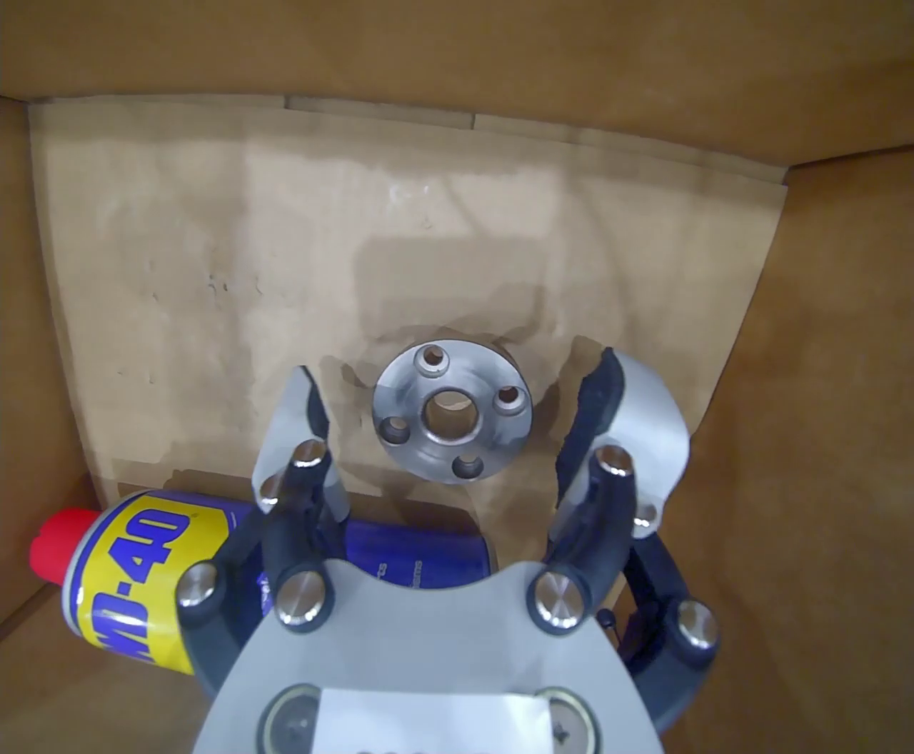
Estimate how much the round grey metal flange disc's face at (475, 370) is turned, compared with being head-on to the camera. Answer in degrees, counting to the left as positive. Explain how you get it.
Normal (right, down, forward): x=-0.05, y=0.27, z=-0.96
Result: 0
